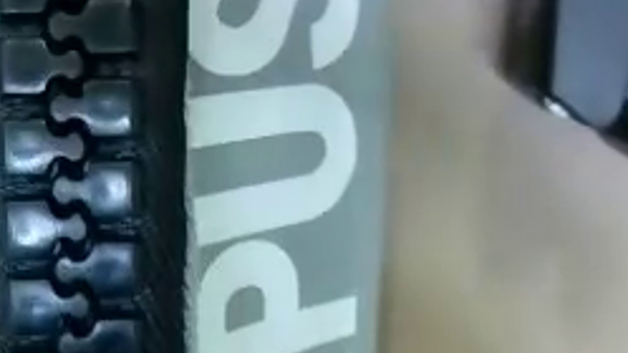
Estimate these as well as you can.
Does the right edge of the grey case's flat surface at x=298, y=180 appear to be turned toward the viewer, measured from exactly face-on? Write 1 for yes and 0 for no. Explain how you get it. Normal (right, down, forward): (0.70, 0.19, -0.69)
Result: 0
